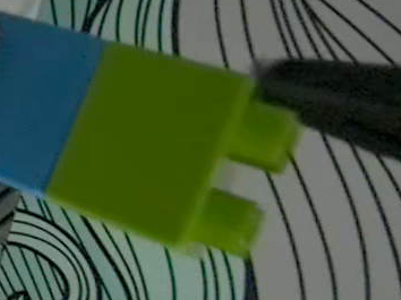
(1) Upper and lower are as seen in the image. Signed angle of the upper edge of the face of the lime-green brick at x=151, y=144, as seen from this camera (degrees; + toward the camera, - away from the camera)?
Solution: -8
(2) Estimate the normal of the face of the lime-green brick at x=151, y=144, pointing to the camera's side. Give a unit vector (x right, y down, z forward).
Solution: x=0.02, y=-0.15, z=-0.99
